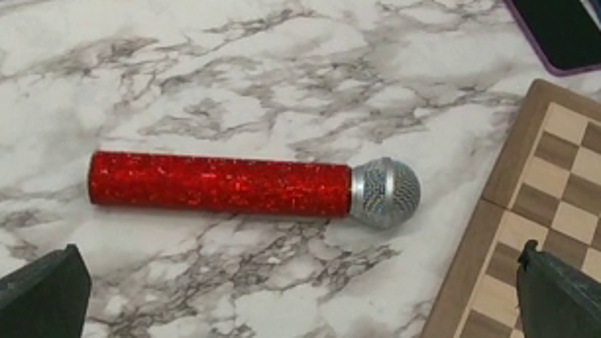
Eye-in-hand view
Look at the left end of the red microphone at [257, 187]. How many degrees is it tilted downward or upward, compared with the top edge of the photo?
Up by 3 degrees
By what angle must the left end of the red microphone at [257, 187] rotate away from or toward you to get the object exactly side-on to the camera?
Turn it toward me by 4 degrees
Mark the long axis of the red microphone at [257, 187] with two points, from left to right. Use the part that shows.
[88, 180] and [419, 195]
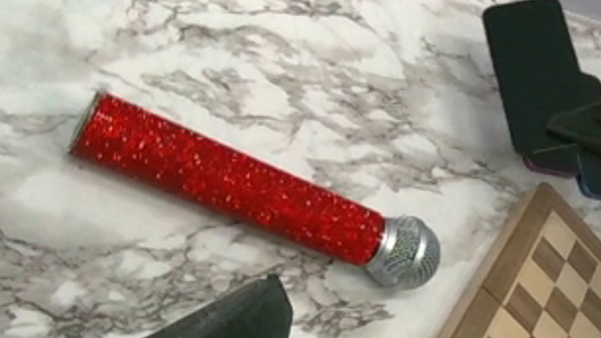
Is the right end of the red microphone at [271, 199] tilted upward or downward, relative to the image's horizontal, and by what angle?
Down by 23 degrees
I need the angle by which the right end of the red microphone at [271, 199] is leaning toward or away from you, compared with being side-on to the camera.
Away by 15 degrees
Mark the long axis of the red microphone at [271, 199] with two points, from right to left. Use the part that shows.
[436, 268] and [83, 120]
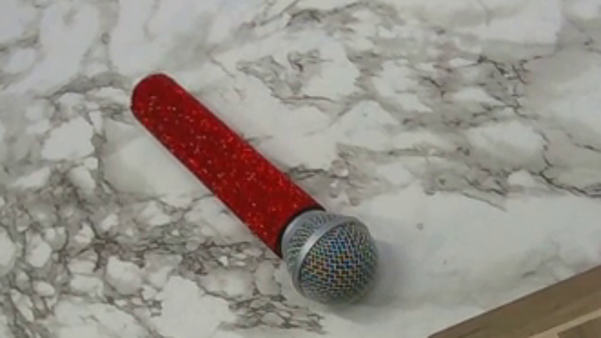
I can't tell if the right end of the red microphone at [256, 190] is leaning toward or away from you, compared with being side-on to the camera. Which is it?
Toward
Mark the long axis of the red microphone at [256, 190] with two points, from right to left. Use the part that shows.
[366, 294] and [139, 81]
